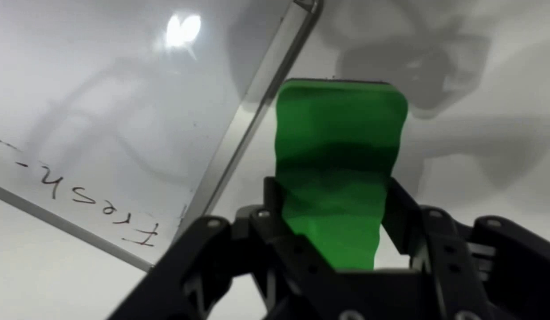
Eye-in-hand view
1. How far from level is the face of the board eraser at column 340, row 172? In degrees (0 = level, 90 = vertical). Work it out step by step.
Normal (right, down, forward): (-0.07, 0.35, -0.93)
Up: (-0.14, 0.47, -0.87)
Result: 8 deg
